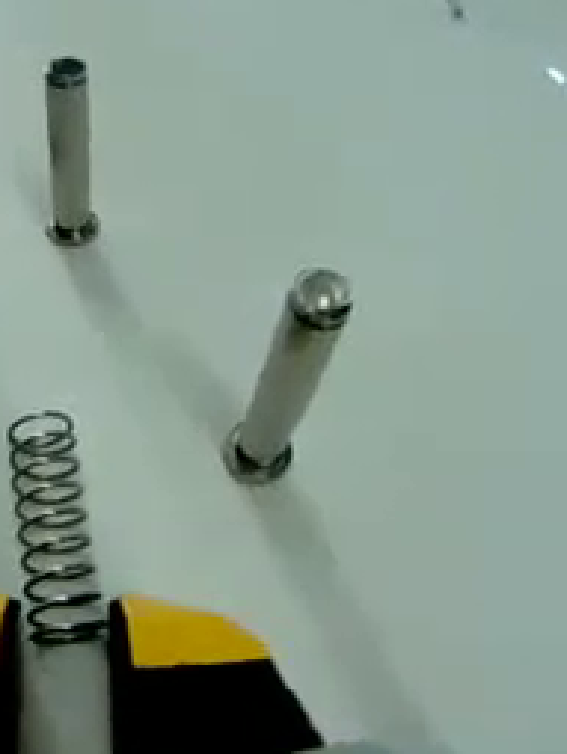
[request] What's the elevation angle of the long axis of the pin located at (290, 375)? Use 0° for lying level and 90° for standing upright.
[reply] 90°
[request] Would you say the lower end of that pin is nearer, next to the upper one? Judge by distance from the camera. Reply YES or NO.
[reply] NO
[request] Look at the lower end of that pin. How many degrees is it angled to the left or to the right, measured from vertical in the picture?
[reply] 23° left
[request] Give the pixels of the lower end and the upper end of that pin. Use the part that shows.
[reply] (244, 479) and (331, 269)
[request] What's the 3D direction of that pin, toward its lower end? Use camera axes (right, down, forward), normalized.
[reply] (-0.23, 0.57, 0.79)
